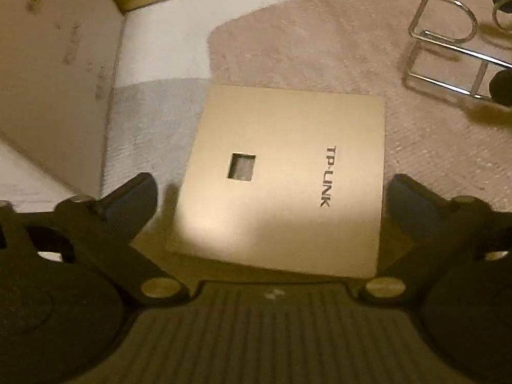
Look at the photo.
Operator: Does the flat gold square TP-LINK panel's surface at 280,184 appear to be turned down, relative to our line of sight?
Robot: Nope.
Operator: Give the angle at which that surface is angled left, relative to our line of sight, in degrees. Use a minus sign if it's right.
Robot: 7
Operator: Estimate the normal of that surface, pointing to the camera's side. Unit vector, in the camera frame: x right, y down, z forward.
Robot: x=-0.17, y=-0.32, z=-0.93
